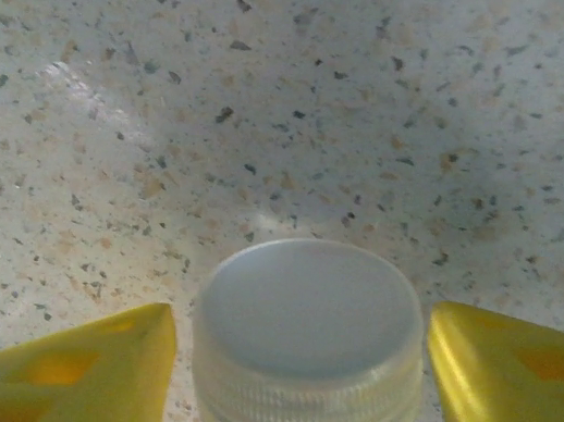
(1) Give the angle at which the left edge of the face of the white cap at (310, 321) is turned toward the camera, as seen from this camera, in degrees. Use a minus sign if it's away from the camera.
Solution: 3
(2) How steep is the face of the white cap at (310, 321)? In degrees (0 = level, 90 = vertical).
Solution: 80°.
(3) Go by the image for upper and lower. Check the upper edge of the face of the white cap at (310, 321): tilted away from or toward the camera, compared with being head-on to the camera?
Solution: Away.
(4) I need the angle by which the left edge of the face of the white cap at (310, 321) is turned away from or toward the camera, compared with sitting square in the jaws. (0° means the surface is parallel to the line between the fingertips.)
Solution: 2° toward.
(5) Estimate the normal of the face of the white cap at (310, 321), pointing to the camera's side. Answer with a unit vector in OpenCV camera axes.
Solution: [0.00, -0.77, -0.64]
